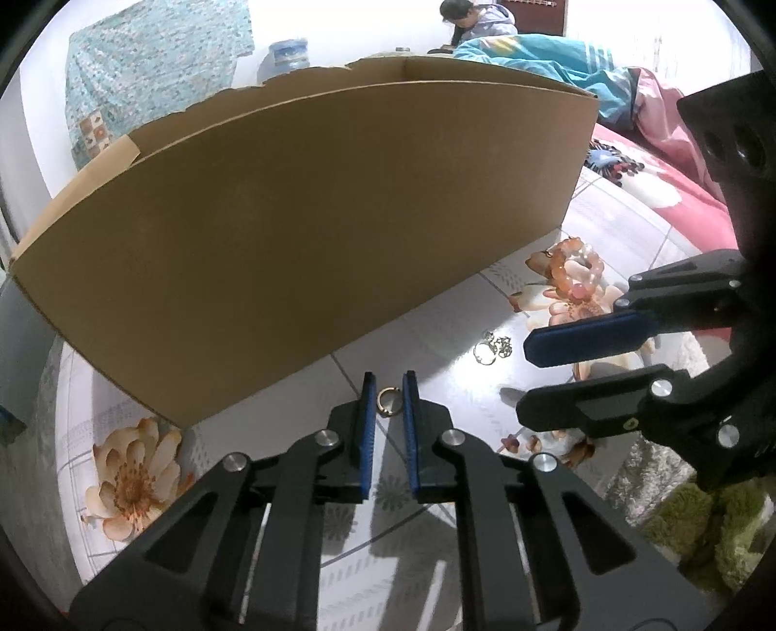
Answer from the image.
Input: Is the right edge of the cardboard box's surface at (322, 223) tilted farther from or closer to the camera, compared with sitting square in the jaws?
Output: farther
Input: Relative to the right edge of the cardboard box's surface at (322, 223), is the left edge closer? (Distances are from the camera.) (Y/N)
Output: Y
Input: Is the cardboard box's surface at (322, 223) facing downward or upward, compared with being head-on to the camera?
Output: down
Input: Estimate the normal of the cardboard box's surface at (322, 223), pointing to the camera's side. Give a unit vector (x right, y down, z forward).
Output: (0.54, 0.68, -0.49)
